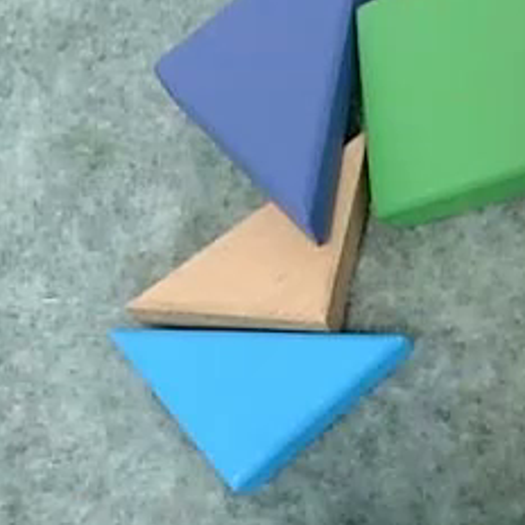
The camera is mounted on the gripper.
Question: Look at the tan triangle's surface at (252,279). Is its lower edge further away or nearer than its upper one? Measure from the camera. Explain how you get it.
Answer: Normal (right, down, forward): [-0.42, -0.49, -0.77]
Result: Nearer

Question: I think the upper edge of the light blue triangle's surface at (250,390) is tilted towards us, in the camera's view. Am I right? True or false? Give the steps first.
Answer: Normal (right, down, forward): [-0.32, -0.36, -0.88]
Result: False

